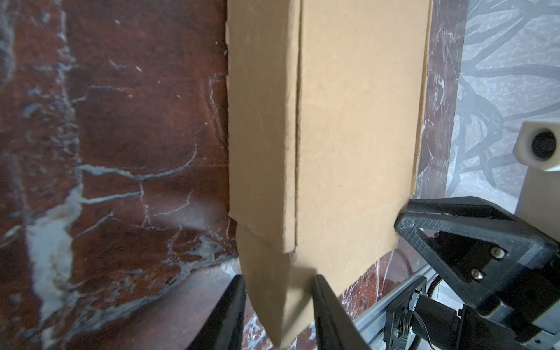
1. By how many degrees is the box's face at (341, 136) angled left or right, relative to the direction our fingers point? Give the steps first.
Normal (right, down, forward): [0.66, 0.14, -0.74]
Fingers: [-0.02, -0.45, 0.89]
Result: 41 deg right
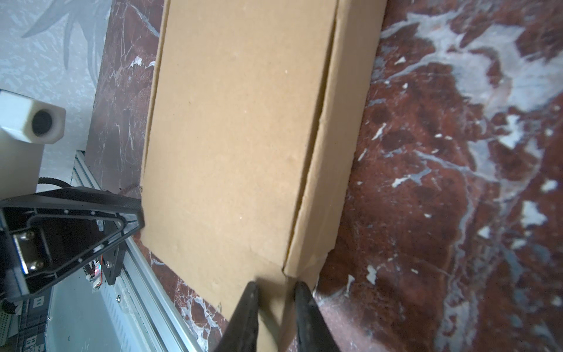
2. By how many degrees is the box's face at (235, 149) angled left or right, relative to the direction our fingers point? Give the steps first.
Normal (right, down, forward): [-0.55, -0.03, -0.84]
Fingers: [-0.04, -0.44, 0.89]
Result: 39 deg left
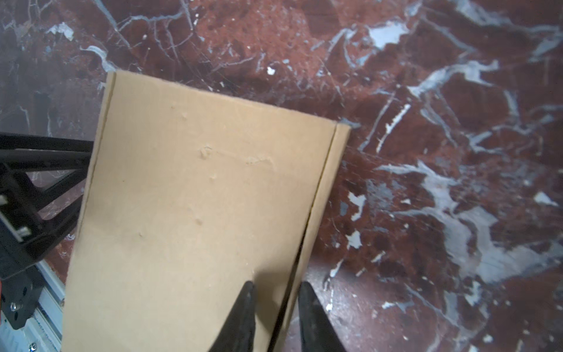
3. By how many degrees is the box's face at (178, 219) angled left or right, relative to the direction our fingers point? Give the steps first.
Normal (right, down, forward): [-0.32, -0.05, -0.95]
Fingers: [-0.04, -0.44, 0.89]
Result: 24 deg left
